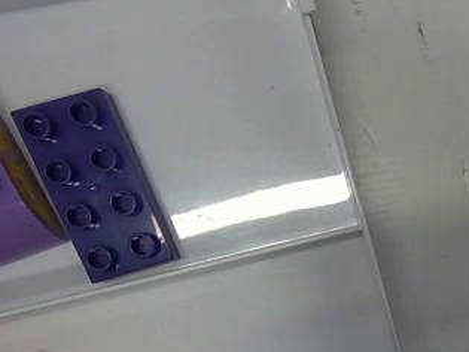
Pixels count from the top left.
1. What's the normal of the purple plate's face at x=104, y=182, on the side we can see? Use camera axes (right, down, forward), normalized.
[-0.10, -0.13, -0.99]
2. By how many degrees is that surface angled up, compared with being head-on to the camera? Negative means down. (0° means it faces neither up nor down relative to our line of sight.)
6
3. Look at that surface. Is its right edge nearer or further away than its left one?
Nearer
